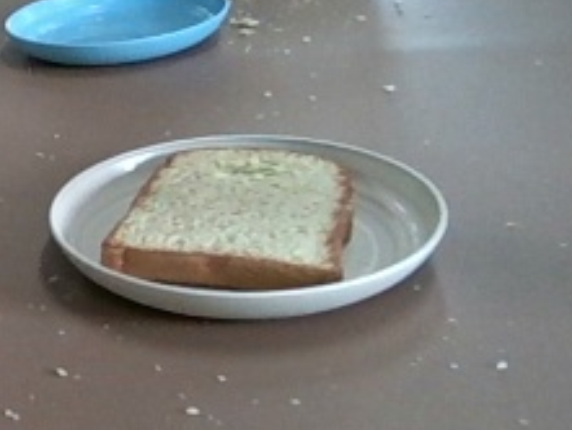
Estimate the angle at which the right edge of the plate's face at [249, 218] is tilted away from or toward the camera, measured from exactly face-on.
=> Away by 4°.
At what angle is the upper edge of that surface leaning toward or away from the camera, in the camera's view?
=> Away by 63°.
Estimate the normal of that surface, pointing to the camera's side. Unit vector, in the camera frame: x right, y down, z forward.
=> x=0.05, y=-0.89, z=-0.45
